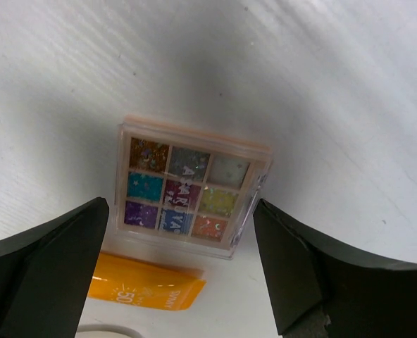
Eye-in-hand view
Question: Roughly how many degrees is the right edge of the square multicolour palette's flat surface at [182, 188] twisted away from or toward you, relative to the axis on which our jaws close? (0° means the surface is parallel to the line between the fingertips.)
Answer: 4° toward me

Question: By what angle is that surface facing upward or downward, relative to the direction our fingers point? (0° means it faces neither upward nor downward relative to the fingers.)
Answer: 17° upward

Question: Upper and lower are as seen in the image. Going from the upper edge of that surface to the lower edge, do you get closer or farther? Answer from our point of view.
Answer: Farther

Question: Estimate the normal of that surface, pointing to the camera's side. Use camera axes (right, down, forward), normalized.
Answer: (-0.03, 0.54, -0.84)

